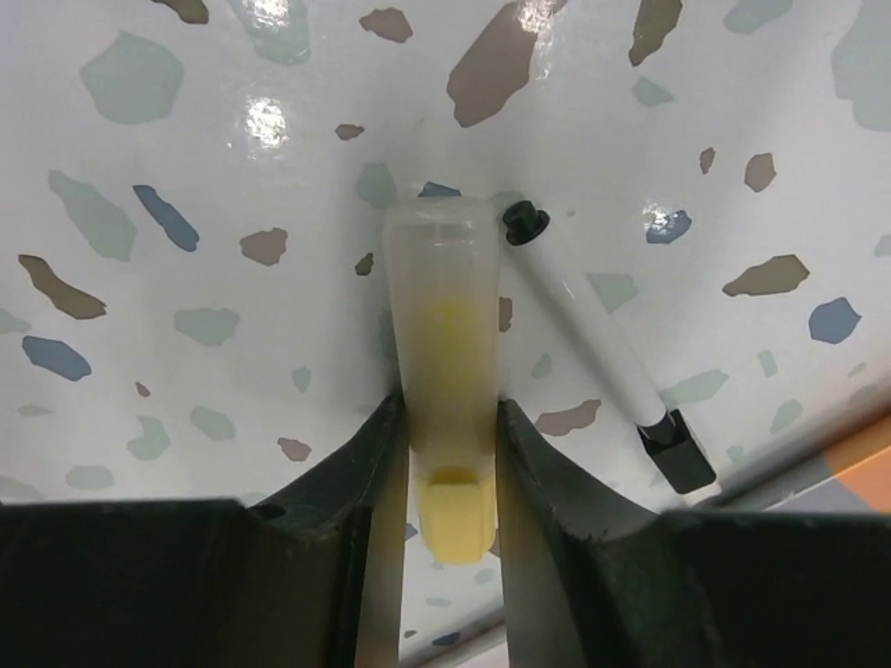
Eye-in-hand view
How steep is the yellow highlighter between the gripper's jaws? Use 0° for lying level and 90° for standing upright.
8°.

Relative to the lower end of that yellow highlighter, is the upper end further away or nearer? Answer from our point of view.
Nearer.

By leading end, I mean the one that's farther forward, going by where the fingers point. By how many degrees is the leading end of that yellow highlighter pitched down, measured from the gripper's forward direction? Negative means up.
-71

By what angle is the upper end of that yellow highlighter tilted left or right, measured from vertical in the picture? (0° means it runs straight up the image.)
4° left.

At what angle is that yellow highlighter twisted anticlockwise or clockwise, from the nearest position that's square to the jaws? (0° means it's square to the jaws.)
3° anticlockwise.

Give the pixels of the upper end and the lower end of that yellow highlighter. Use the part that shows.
(438,197) and (461,563)

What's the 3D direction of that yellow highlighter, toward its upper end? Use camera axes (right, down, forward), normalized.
(-0.06, -0.87, -0.50)

